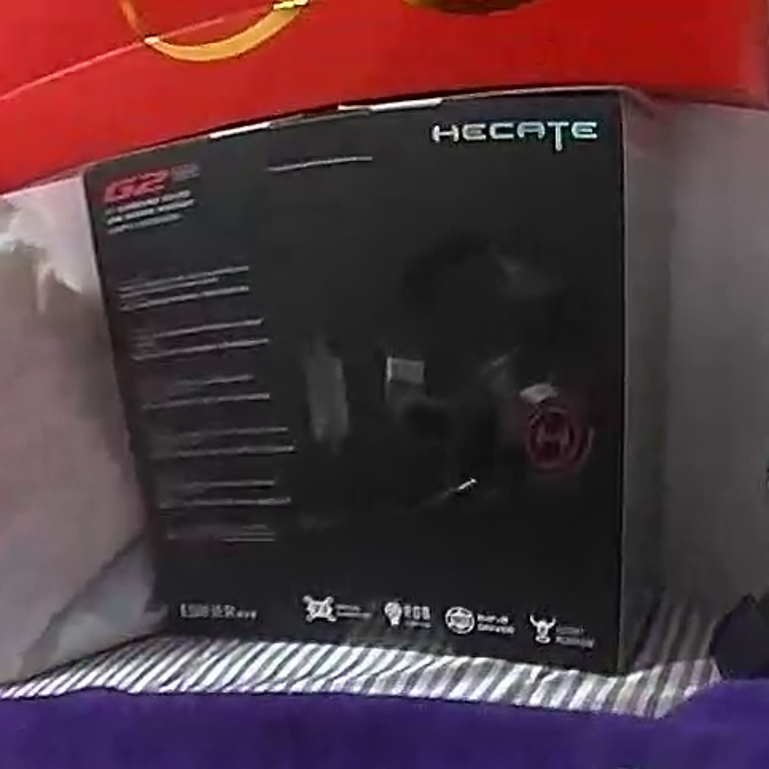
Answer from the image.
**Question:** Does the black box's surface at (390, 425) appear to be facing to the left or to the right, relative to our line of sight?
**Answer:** left

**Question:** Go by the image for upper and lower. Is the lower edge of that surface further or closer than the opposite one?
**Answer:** further

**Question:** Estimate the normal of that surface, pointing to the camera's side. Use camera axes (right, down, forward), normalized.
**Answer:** x=-0.38, y=0.21, z=-0.90

